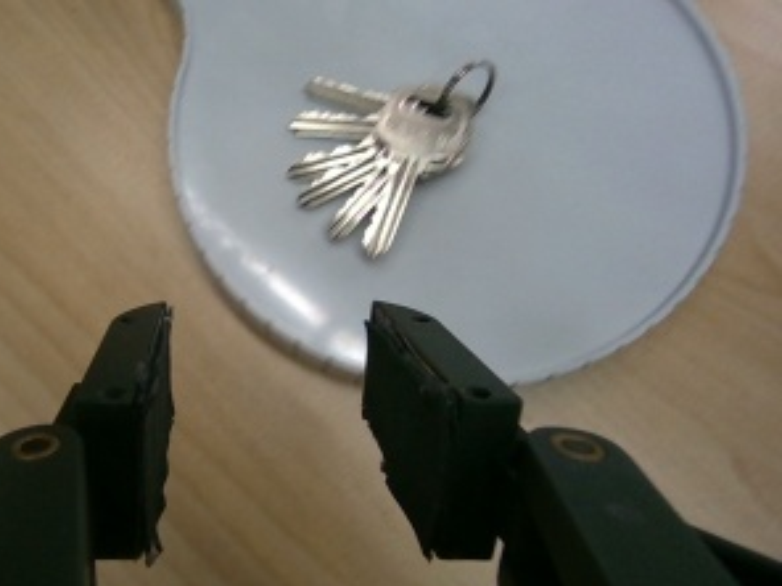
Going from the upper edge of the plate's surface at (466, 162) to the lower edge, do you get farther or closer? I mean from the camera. Closer.
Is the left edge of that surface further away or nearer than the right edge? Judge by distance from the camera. Nearer.
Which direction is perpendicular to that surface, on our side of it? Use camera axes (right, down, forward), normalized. [0.17, -0.28, -0.94]
